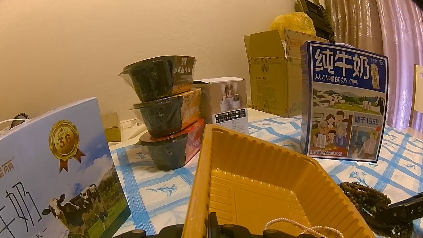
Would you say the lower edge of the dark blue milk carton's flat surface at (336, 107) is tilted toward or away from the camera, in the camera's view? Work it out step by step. Normal (right, down, forward): x=-0.26, y=0.23, z=-0.94
Result: away
